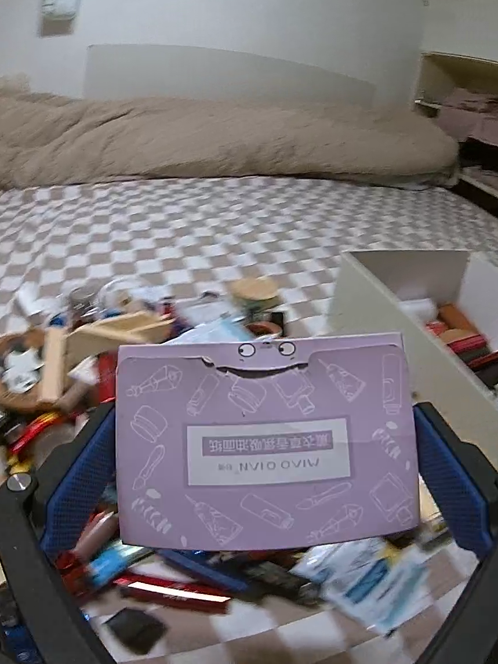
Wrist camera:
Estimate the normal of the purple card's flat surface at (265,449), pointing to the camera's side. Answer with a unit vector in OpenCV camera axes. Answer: (-0.03, -0.32, -0.95)
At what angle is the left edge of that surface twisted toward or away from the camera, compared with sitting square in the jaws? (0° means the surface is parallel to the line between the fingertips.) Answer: 0°
